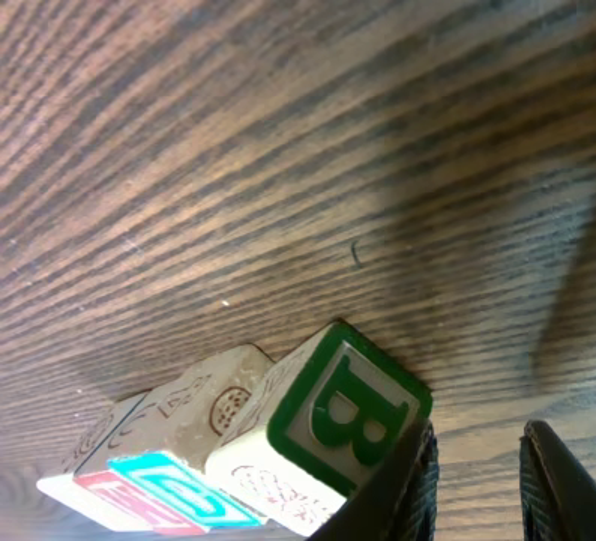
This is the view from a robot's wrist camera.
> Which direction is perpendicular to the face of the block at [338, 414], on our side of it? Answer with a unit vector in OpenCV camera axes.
[0.29, -0.35, -0.89]
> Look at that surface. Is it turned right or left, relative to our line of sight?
Right
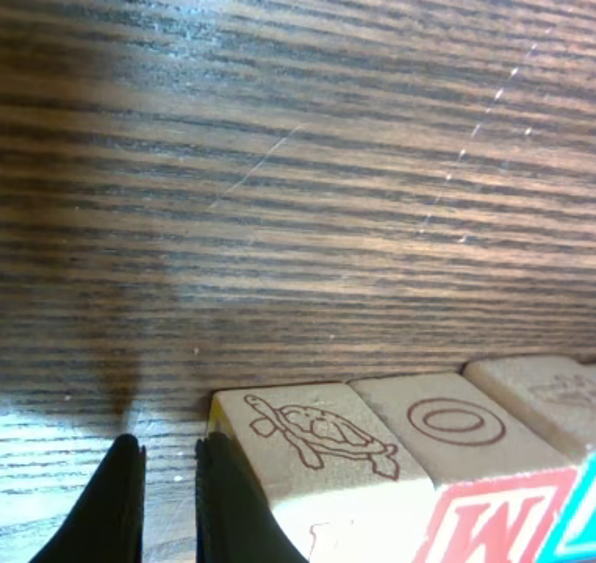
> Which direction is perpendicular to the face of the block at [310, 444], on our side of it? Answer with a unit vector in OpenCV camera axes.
[0.16, -0.90, -0.41]
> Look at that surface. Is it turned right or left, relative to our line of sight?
Right
